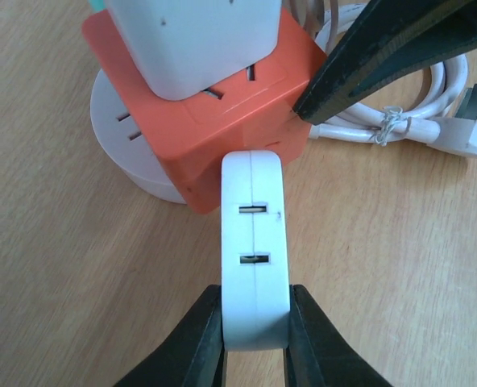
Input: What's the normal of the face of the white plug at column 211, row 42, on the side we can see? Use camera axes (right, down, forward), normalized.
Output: [0.53, 0.79, -0.30]
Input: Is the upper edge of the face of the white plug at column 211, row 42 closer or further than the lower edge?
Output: Closer
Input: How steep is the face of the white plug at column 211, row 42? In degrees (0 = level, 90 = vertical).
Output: 90 degrees
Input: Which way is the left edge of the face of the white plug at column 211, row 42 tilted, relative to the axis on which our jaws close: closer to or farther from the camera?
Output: Closer
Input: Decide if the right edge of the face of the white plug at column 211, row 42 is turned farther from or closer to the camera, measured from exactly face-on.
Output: Farther
